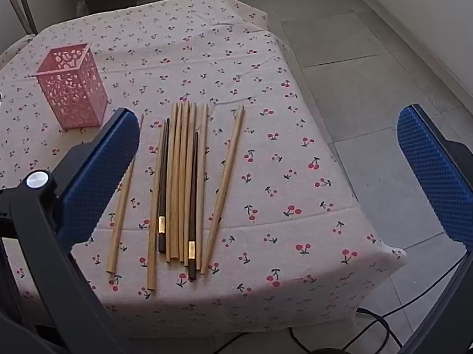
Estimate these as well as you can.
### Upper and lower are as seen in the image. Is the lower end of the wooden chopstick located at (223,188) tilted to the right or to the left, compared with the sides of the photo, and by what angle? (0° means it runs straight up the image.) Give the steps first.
Ends: lower (205,269); upper (242,105)
Result: 13° left

